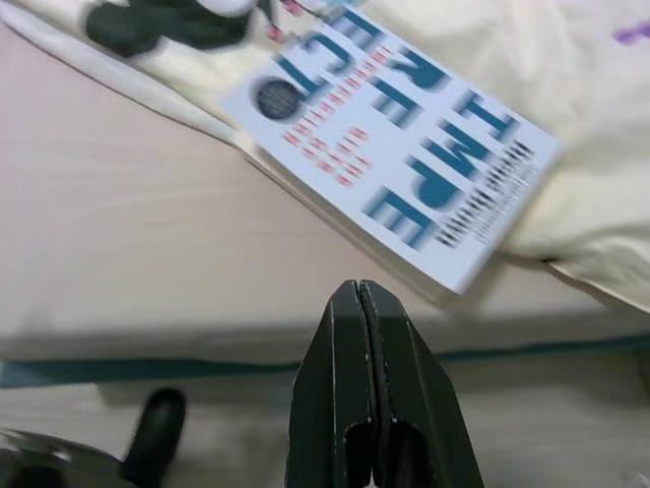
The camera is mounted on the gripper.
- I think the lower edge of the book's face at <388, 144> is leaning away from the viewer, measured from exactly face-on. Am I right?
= no
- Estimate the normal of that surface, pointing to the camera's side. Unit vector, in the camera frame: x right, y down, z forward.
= (0.01, -0.30, -0.95)
